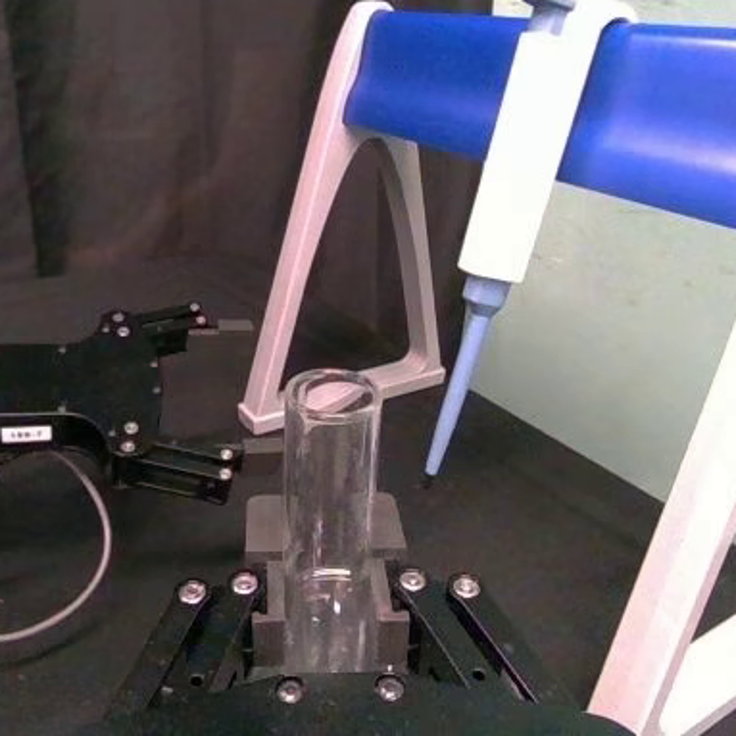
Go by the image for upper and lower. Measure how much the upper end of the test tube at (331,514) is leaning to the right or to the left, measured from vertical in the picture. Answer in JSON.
{"direction": "right", "degrees": 2}
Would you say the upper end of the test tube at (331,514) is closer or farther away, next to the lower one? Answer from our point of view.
closer
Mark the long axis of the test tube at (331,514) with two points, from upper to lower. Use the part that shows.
(336,369) and (326,674)
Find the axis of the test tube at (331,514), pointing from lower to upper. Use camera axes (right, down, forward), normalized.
x=0.05, y=-0.94, z=-0.33
